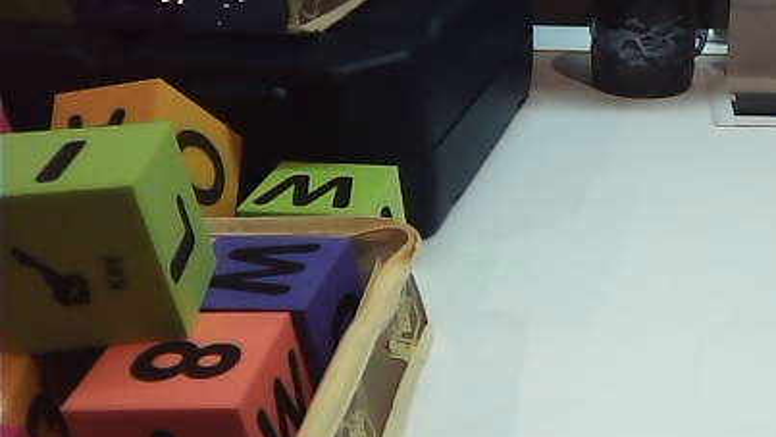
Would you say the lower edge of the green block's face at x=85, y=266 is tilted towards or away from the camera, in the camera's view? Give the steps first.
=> Normal (right, down, forward): [-0.06, 0.42, -0.91]
Result: away from the camera
